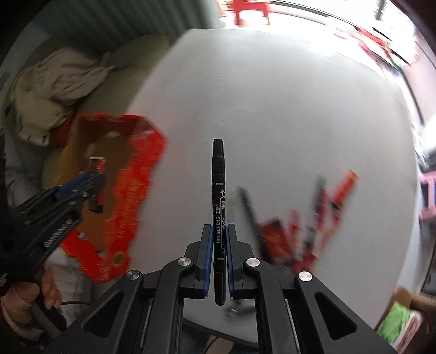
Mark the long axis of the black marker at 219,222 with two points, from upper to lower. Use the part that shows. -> 217,138 and 221,305
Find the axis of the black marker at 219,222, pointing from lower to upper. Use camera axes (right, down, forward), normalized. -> (-0.02, -0.99, 0.10)
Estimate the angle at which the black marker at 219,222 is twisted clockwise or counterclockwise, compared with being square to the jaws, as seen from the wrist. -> 2 degrees counterclockwise
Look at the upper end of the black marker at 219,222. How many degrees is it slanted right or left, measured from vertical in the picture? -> 1 degree left
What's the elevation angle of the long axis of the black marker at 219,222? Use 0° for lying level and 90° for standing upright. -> 8 degrees
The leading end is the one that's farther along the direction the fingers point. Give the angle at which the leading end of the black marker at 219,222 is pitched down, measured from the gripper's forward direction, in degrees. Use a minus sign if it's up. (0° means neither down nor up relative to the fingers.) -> -72
